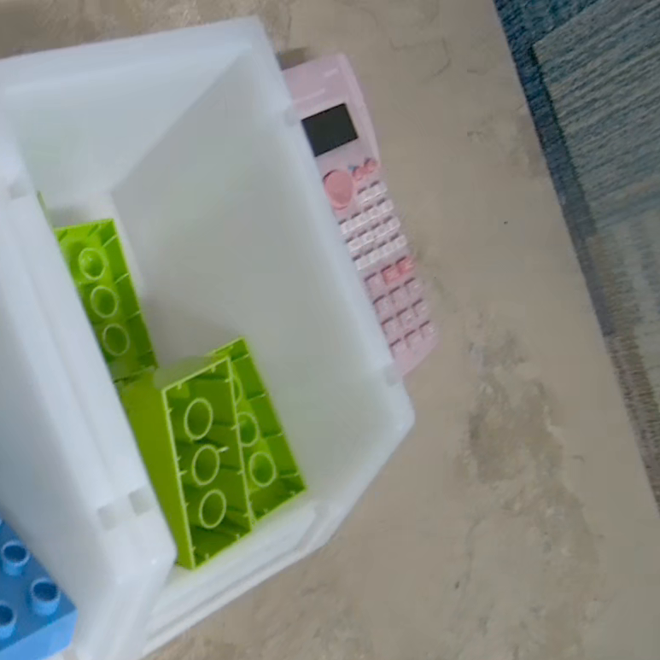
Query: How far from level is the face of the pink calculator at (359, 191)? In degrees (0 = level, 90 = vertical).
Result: 3°
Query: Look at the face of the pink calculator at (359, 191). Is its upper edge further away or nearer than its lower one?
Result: further away
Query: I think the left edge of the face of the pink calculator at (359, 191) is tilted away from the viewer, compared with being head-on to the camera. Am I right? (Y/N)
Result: N
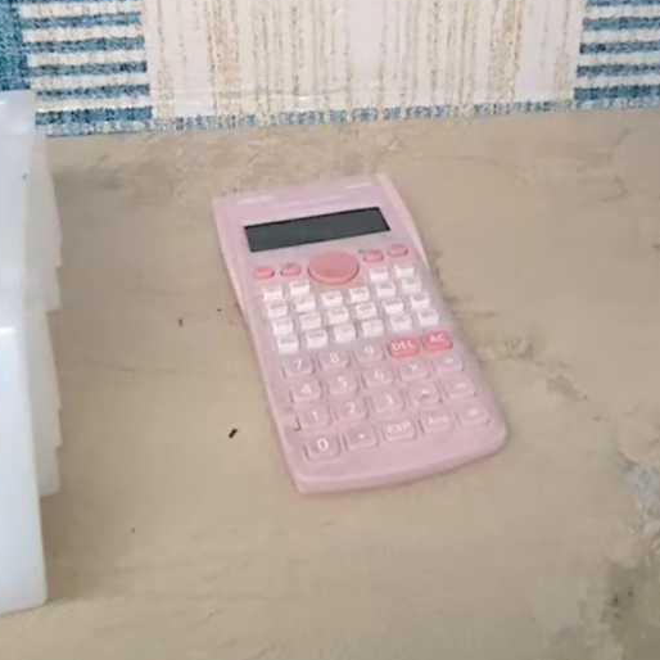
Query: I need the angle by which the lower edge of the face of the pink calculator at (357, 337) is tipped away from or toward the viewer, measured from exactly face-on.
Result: toward by 47°
